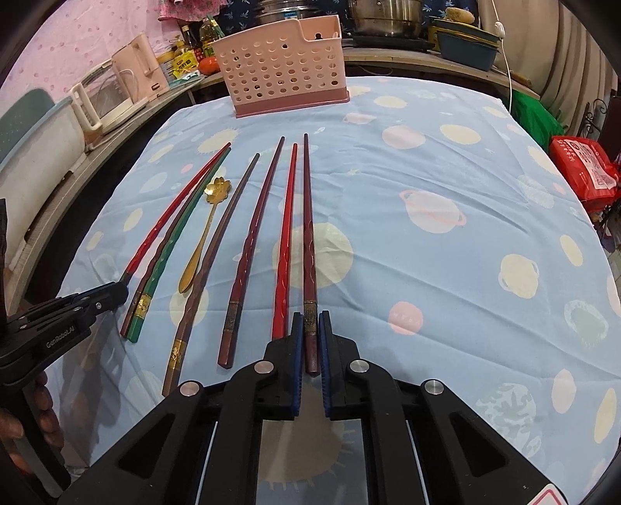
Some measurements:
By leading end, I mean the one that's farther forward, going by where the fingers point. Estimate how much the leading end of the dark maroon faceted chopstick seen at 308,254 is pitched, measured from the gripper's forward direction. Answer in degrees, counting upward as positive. 41
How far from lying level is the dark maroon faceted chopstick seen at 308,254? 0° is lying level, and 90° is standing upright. 1 degree.
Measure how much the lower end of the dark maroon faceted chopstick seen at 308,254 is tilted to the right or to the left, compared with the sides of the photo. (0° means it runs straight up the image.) To the right by 1 degree.
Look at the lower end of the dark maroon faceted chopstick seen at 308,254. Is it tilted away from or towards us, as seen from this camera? Towards us.
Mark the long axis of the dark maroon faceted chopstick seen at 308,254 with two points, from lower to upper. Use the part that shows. 312,376 and 306,133
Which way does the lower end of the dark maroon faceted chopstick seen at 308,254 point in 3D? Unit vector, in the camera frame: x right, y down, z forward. x=0.02, y=0.80, z=-0.60
